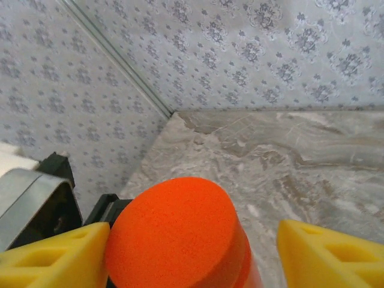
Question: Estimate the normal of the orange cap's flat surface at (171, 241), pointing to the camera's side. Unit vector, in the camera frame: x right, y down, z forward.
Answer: [-0.28, -0.75, -0.60]

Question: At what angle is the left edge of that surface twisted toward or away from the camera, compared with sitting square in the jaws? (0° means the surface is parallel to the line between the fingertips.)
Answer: Away from the camera by 15 deg

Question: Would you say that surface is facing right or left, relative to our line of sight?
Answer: Left

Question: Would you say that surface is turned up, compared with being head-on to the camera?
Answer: Yes

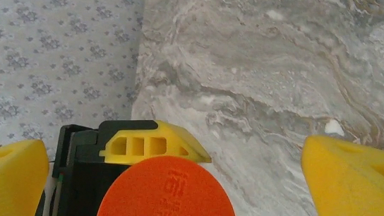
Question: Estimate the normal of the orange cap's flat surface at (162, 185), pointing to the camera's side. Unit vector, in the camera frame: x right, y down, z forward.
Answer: [0.03, -0.17, -0.98]

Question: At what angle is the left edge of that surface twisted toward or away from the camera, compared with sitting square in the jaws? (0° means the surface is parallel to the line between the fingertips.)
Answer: Away from the camera by 2 deg

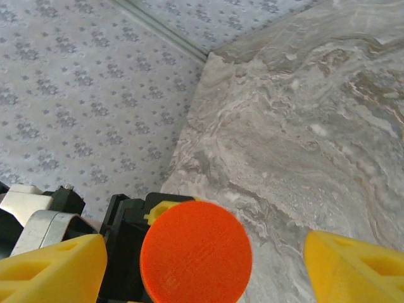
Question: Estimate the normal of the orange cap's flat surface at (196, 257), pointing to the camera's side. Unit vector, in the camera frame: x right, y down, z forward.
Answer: [0.12, -0.36, -0.92]

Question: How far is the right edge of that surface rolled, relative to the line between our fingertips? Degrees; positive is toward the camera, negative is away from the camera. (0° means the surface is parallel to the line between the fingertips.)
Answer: -8

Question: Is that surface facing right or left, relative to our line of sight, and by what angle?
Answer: Right by 6 deg

